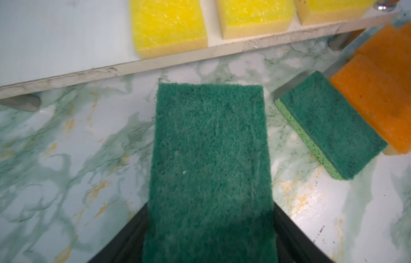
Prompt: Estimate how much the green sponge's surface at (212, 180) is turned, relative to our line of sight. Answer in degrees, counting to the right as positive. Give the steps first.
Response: Normal (right, down, forward): x=-0.01, y=-0.17, z=-0.99
Result: 2

